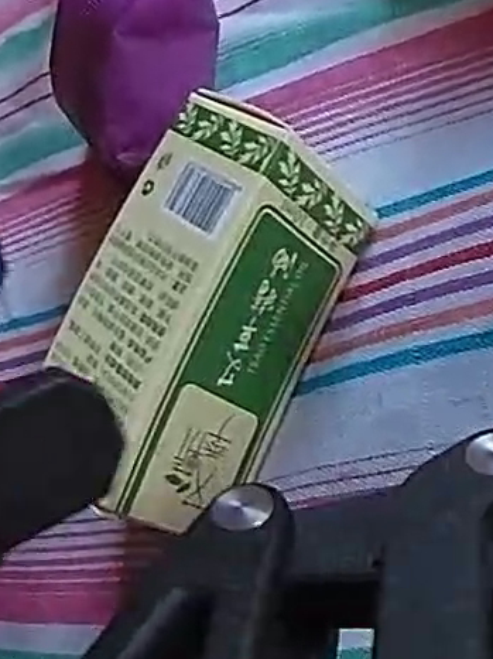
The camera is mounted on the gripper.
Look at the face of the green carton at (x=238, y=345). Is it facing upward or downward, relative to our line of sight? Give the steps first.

Normal (right, down, forward): [0.62, 0.31, -0.72]
Result: down

